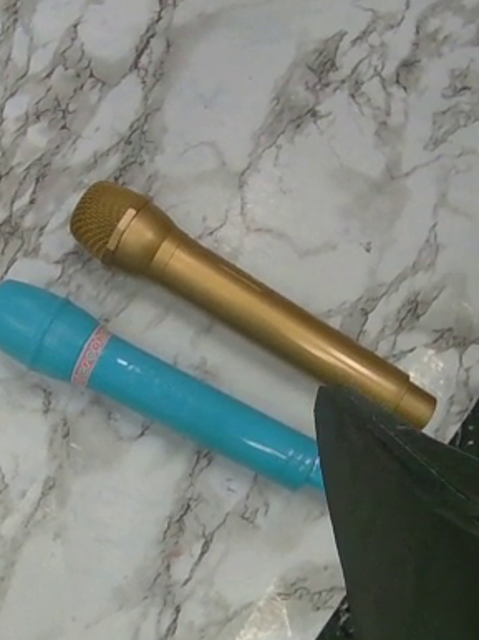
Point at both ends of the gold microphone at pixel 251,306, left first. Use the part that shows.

78,202 and 431,416

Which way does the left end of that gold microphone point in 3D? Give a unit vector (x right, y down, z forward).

[-0.85, -0.52, -0.06]

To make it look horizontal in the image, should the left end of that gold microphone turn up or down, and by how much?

Turn it down by 31 deg

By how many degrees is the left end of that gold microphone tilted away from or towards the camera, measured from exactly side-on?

Towards the camera by 4 deg

